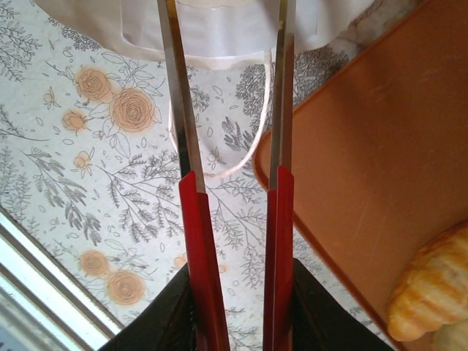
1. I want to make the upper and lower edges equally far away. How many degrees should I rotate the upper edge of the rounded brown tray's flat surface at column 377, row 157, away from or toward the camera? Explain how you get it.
Normal (right, down, forward): [0.03, 0.17, -0.98]
Result: turn it 8° away from the camera
